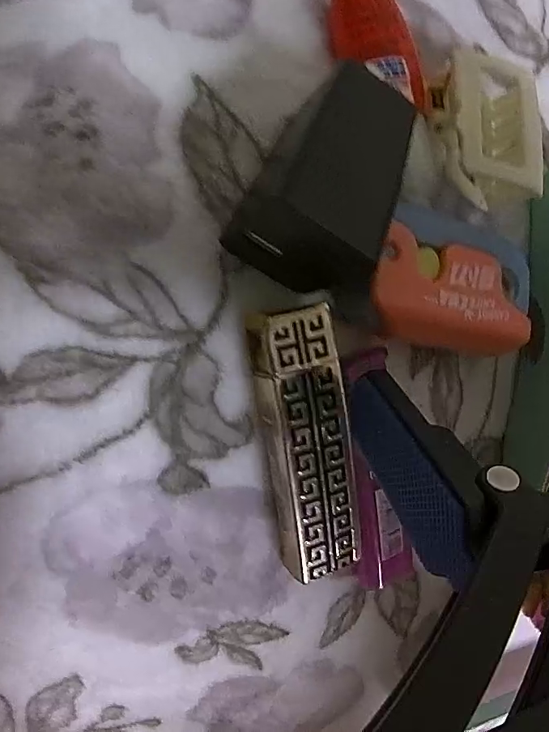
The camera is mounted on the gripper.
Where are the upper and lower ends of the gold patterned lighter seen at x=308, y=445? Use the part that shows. x=287, y=309 and x=323, y=580
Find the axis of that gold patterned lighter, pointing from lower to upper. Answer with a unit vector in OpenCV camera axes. [-0.17, -0.98, -0.13]
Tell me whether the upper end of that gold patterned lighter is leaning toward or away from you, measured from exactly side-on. toward
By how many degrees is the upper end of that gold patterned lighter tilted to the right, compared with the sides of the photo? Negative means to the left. -8
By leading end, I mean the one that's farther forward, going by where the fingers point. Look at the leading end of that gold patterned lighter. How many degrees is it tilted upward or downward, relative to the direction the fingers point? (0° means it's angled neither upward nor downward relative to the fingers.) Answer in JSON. {"direction": "up", "degrees": 65}
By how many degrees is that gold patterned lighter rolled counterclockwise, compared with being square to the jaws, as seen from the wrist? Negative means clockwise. 11
